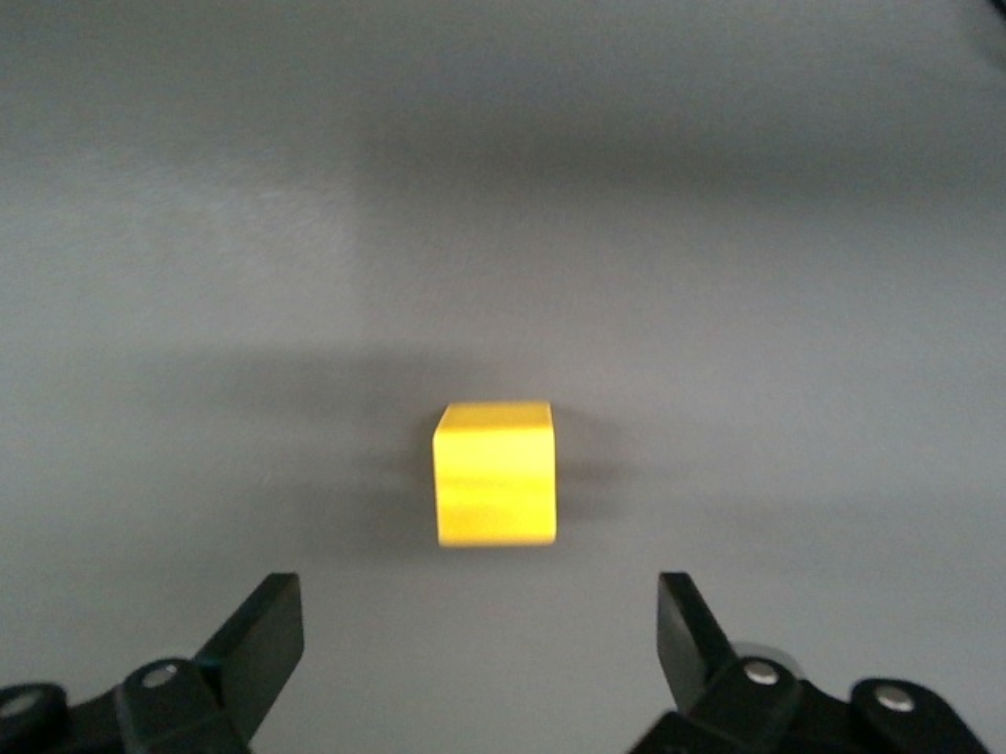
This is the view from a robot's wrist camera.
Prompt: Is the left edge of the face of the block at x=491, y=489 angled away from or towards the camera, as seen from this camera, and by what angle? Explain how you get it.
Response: Normal (right, down, forward): (0.03, 0.17, -0.99)
Result: 1° towards.

